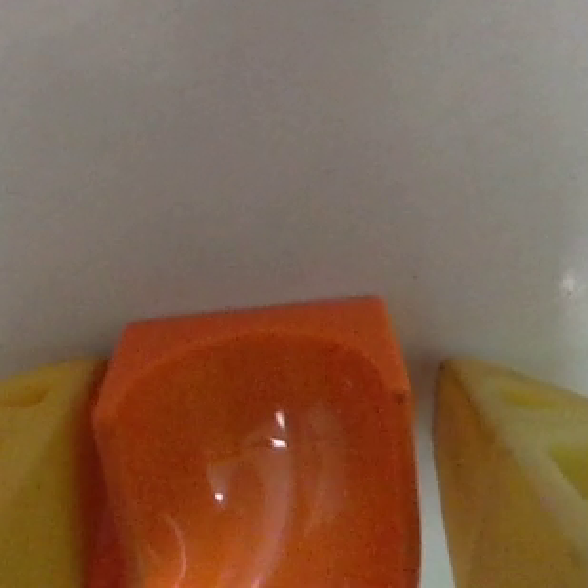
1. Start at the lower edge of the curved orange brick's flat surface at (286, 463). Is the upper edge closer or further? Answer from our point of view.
Closer.
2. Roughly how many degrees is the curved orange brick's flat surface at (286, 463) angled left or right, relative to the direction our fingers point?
3 degrees left.
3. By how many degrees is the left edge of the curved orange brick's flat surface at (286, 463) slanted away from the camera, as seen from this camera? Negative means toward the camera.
2
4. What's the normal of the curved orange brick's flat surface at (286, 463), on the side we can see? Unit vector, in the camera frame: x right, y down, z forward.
x=-0.02, y=0.24, z=-0.97
